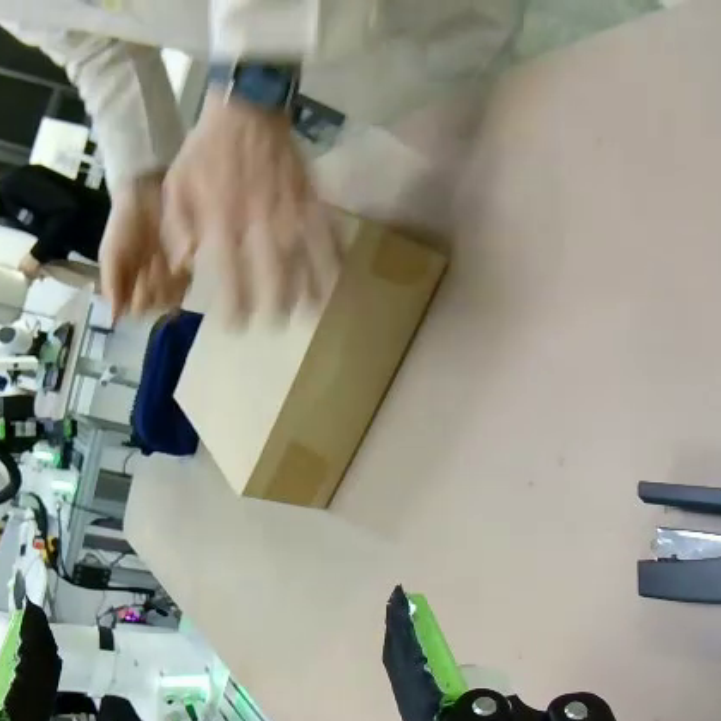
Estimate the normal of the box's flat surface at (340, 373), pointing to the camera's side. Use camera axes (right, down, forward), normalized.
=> x=0.48, y=0.39, z=-0.79
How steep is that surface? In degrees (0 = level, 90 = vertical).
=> 87°.
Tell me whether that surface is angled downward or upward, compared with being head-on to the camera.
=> Downward.
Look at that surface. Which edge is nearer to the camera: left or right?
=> The left edge.
